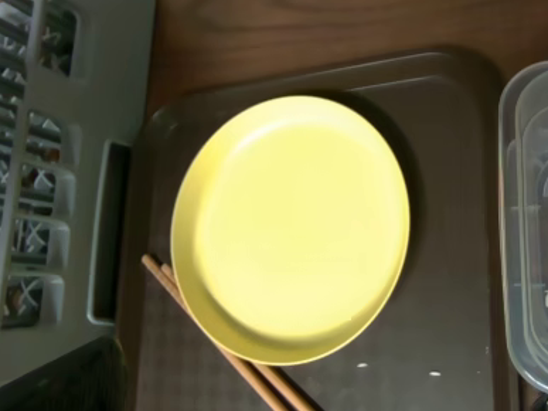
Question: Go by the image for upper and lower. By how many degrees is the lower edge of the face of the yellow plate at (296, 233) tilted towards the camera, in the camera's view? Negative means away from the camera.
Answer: 7

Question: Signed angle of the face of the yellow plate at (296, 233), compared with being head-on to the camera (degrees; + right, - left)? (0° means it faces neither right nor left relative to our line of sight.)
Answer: -28

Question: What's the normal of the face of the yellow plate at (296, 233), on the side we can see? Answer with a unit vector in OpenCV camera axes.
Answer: [-0.51, -0.17, -0.84]

